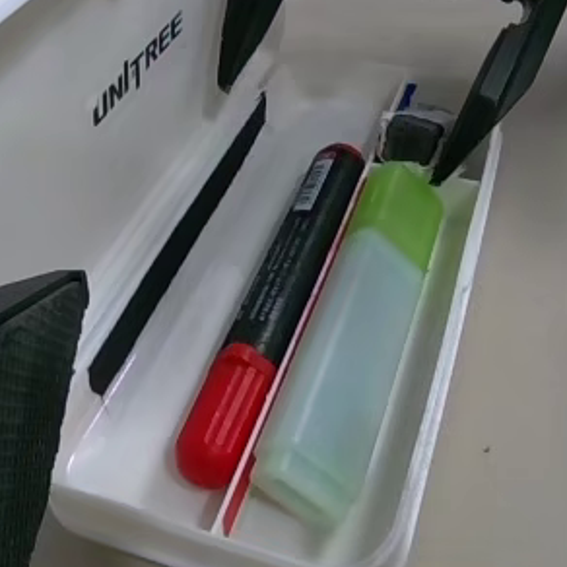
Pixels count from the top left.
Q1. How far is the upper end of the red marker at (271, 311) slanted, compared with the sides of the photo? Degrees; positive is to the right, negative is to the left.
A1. 25

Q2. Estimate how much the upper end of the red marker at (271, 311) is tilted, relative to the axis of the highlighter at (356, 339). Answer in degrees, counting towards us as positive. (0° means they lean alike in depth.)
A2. -1

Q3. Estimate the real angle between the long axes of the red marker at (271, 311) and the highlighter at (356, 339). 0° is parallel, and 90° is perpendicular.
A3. 2°.

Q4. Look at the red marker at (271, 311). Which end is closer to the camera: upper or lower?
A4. Lower.

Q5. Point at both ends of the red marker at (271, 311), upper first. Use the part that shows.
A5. (348, 144) and (192, 483)

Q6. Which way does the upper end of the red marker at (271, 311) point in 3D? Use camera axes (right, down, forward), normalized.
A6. [0.33, -0.72, 0.61]

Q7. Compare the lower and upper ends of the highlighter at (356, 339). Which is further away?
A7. Upper.

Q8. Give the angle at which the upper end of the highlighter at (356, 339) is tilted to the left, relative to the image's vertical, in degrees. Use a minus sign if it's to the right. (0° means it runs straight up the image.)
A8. -19

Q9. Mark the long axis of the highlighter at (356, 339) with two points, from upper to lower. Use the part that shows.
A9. (415, 163) and (295, 521)

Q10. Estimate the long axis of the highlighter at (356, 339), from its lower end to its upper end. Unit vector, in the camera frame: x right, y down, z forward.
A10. [0.32, -0.74, 0.59]

